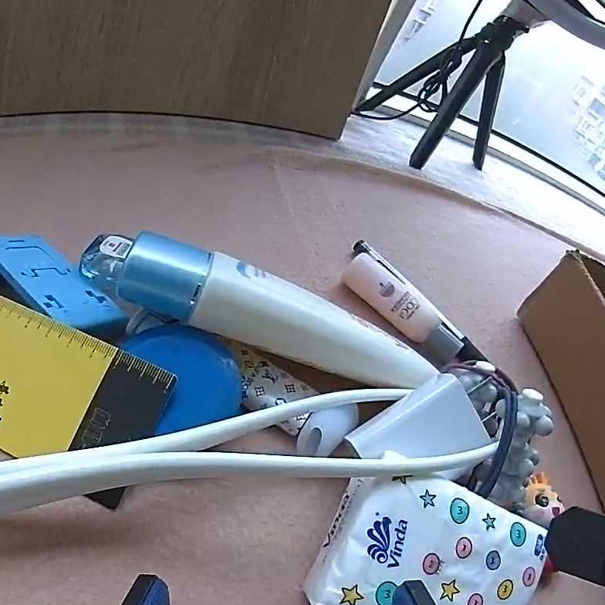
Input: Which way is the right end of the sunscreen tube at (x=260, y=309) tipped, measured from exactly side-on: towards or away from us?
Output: away
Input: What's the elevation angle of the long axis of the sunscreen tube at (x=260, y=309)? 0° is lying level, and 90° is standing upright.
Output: 8°
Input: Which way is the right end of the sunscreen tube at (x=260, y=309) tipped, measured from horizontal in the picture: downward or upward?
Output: down
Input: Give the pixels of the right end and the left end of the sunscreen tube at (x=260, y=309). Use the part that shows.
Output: (x=431, y=384) and (x=85, y=248)
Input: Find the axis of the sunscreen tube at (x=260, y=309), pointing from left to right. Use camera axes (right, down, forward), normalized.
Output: [0.89, 0.39, 0.26]
